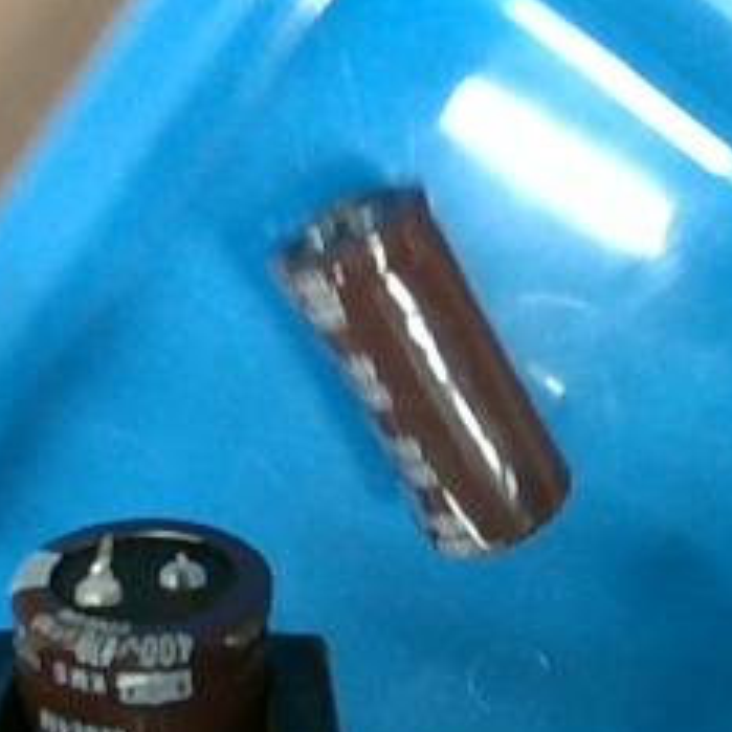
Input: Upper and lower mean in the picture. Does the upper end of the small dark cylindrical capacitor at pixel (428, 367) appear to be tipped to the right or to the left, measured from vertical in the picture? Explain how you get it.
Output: Ends: upper (339, 202); lower (520, 539)
Result: Left
